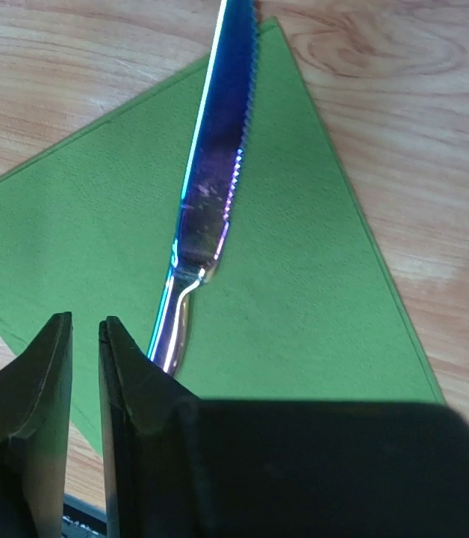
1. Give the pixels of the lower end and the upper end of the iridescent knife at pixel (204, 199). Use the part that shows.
(163, 373) and (250, 0)
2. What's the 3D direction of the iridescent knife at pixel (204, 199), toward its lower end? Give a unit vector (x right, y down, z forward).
[-0.23, 0.78, 0.58]
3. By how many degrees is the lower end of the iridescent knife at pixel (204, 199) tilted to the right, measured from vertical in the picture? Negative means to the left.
-13
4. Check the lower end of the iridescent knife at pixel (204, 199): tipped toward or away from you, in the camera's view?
Away.
